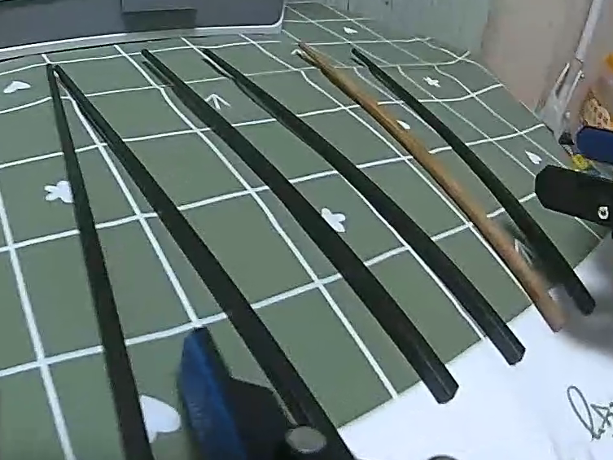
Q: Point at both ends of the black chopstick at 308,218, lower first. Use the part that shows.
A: 451,399 and 143,53
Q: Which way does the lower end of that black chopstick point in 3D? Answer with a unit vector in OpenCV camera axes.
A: x=0.59, y=0.65, z=-0.49
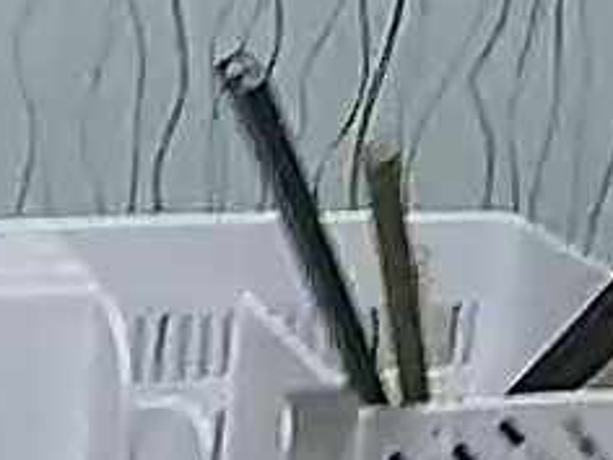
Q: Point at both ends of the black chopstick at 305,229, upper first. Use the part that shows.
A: 232,52 and 375,406
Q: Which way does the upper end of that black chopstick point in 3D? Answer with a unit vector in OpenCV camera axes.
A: x=-0.28, y=-0.70, z=-0.65
